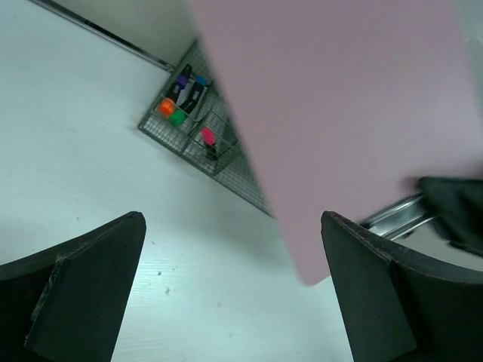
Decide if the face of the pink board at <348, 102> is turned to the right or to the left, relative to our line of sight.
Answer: Right
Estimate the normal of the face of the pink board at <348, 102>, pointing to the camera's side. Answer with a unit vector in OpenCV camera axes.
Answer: (0.18, 0.03, -0.98)
